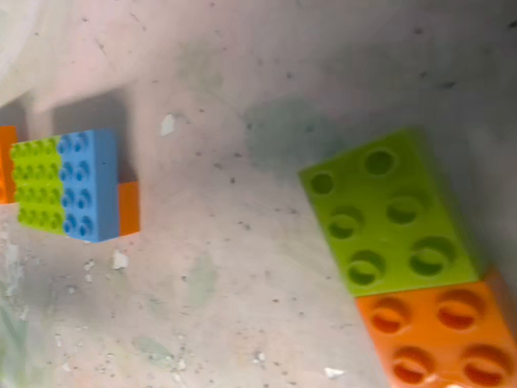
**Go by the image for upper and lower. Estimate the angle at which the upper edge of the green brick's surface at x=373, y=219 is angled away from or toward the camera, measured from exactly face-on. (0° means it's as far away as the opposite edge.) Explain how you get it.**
Normal (right, down, forward): [-0.36, -0.10, -0.93]
Result: 3 deg away from the camera

